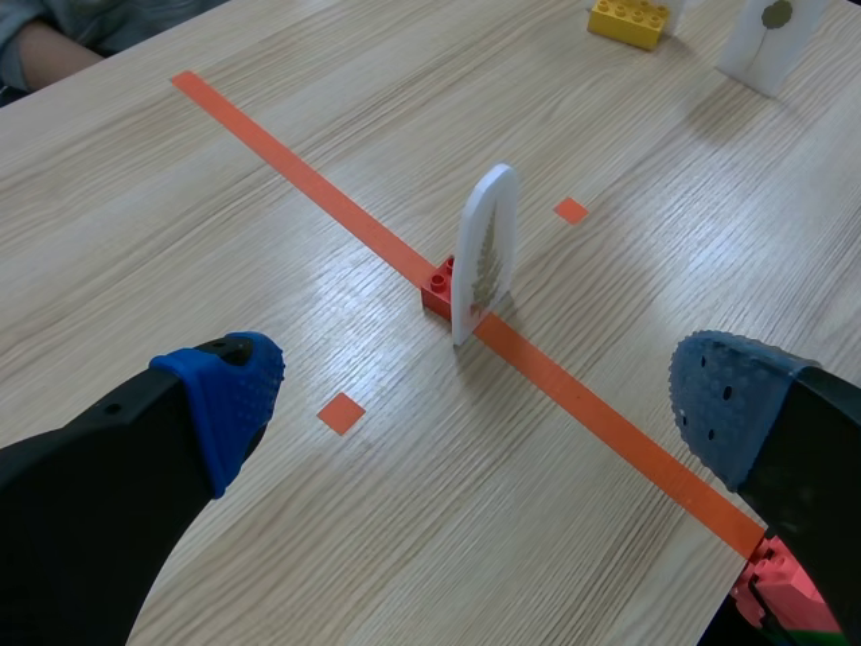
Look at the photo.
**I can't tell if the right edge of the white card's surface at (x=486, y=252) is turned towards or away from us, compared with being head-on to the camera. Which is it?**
Away from us.

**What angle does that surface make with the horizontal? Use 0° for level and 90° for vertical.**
84 degrees.

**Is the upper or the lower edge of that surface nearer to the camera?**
The upper edge.

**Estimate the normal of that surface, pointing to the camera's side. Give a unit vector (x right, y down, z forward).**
x=0.80, y=0.46, z=-0.39

